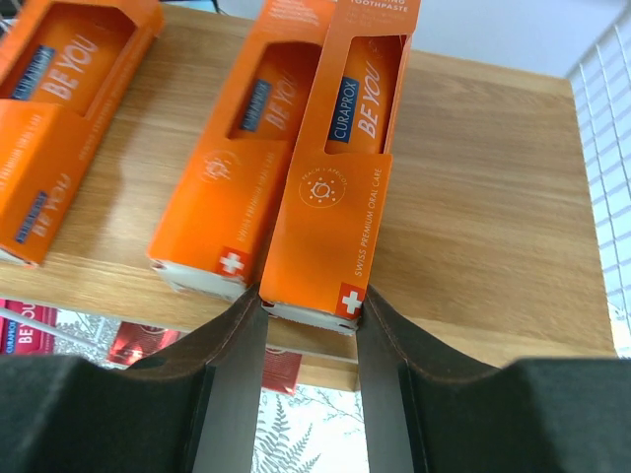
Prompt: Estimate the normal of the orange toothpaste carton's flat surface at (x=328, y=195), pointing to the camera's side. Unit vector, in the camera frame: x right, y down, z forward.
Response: x=0.00, y=-0.35, z=-0.94

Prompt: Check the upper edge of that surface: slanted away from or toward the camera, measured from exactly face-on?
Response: away

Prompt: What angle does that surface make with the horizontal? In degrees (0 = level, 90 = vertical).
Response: 6°

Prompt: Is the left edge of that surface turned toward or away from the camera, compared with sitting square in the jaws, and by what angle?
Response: 1° toward

